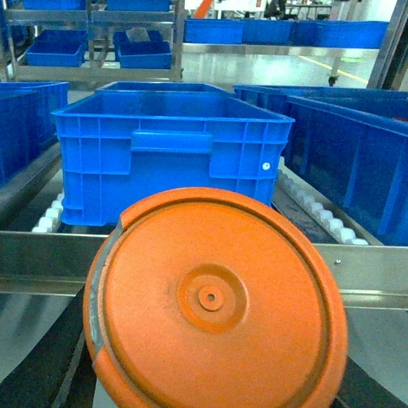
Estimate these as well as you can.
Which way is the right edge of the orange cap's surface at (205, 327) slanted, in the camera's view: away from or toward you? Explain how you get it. Normal (right, down, forward): [0.15, -0.23, -0.96]
Result: away
